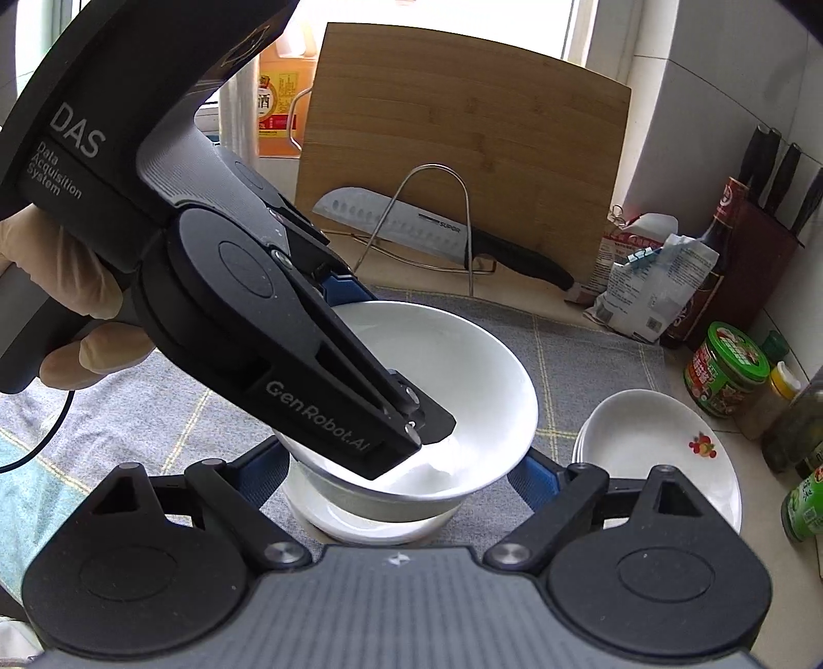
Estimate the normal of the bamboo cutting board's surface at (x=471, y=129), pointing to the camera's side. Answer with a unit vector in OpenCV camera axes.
(-0.07, 0.38, -0.92)
